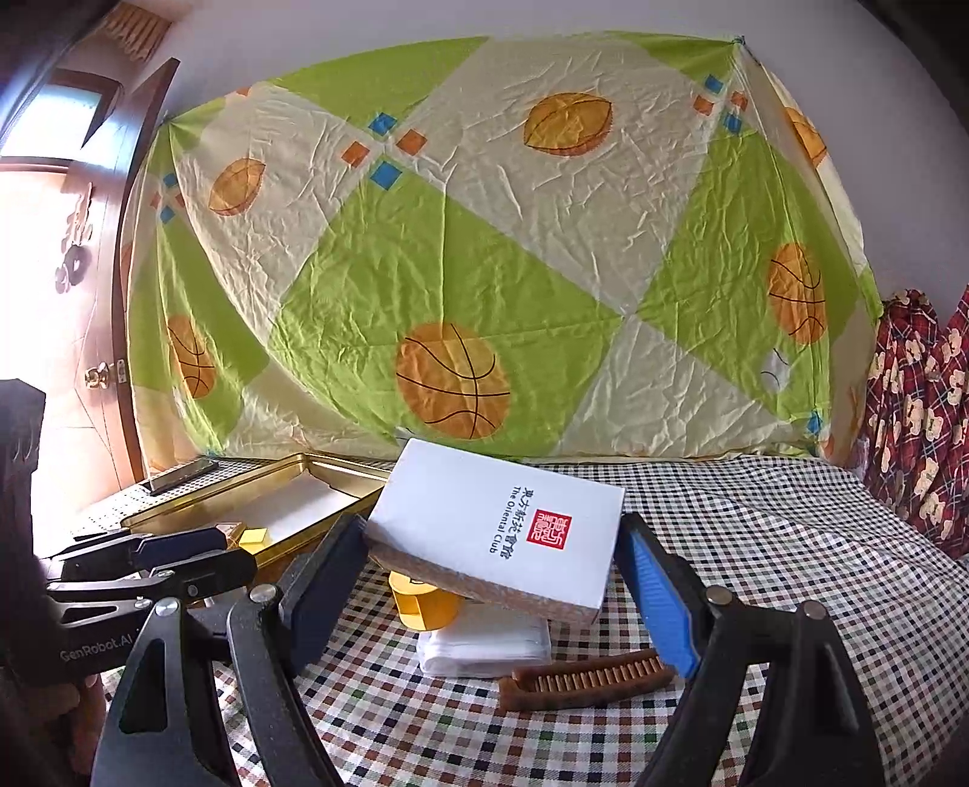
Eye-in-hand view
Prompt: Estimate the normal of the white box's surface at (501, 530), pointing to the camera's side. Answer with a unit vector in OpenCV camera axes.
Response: [-0.12, -0.70, -0.71]

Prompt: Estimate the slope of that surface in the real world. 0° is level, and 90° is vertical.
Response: 36 degrees

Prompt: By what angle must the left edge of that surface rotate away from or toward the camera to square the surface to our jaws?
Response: turn it 7 degrees toward the camera

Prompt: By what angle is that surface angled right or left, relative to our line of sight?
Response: 5 degrees left

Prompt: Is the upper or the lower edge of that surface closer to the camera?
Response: lower

